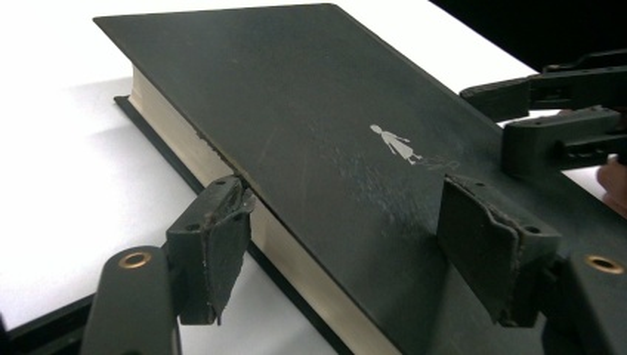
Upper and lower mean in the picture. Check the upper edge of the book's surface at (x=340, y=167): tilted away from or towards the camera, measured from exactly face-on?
Away from the camera

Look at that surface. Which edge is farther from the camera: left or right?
The right edge

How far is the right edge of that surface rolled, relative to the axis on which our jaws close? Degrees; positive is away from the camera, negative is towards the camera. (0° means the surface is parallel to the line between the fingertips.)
16

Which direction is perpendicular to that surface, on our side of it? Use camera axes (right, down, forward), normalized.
[0.28, -0.61, -0.74]

